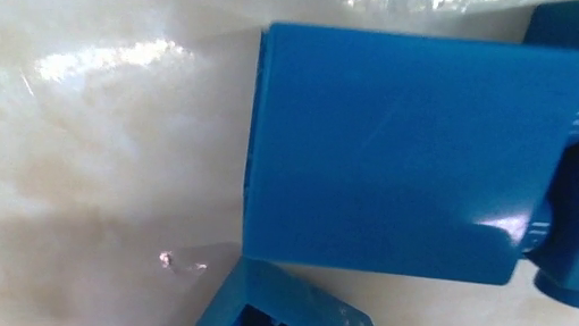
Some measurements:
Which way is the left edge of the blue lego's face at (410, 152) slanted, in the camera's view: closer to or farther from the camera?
Closer.
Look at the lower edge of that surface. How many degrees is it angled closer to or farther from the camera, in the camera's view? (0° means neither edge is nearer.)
Farther by 15 deg.
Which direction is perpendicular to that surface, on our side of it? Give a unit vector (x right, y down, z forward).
x=0.08, y=0.26, z=-0.96
